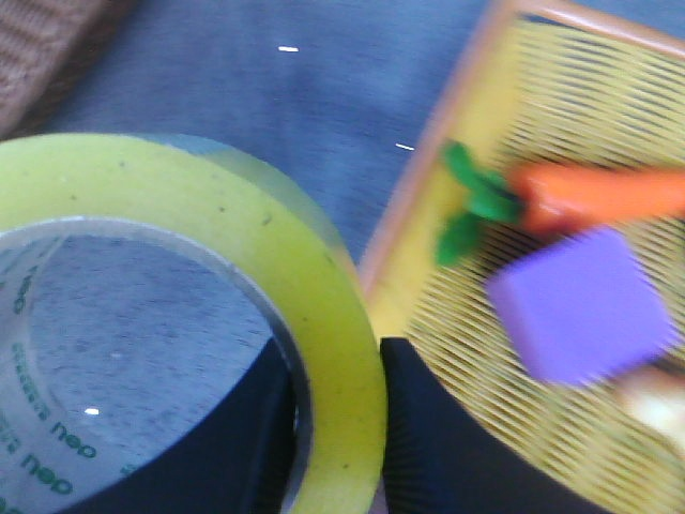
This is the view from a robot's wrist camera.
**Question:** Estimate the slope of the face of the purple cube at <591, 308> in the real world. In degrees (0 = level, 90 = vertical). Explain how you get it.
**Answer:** Normal (right, down, forward): (0.02, -0.18, -0.98)
Up: (0.00, -0.26, -0.97)
Result: 5 deg.

